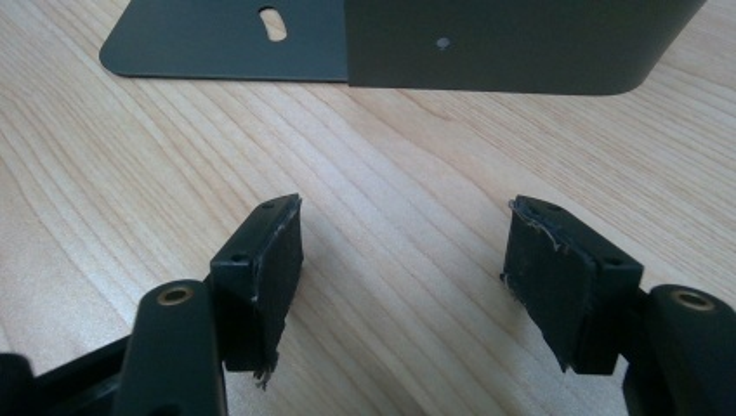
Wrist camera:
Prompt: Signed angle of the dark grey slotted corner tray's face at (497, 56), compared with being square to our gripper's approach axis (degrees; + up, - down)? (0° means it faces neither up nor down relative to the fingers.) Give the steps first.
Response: Normal (right, down, forward): [-0.04, 0.86, -0.51]
Fingers: [-0.01, -0.31, 0.95]
Result: -41

